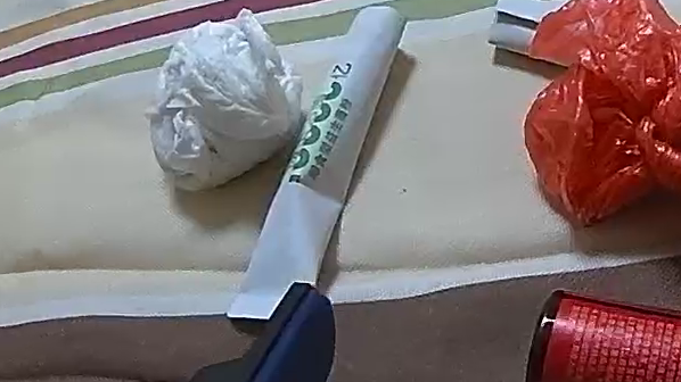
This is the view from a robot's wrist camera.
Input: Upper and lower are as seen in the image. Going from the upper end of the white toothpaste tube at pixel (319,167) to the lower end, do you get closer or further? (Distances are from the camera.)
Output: Closer.
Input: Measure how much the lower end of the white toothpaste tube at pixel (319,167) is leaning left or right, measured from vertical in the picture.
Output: 22 degrees left.
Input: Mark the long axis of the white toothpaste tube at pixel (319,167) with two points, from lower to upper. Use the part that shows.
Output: (259,331) and (388,6)
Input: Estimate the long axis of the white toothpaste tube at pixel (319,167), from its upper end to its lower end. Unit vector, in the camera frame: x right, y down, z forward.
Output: [-0.33, 0.86, -0.39]
